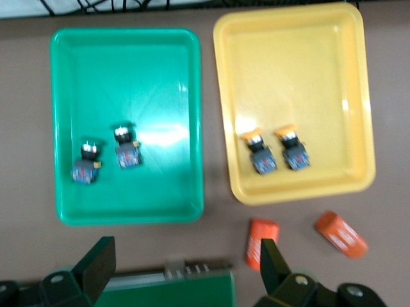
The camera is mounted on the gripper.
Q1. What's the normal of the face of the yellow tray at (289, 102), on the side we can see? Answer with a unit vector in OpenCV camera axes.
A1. (0.04, 0.03, -1.00)

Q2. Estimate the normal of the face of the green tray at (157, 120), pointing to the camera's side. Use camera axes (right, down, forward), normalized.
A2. (0.04, 0.02, -1.00)

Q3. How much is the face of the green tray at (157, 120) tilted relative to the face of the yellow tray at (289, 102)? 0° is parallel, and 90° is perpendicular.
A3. 1°.

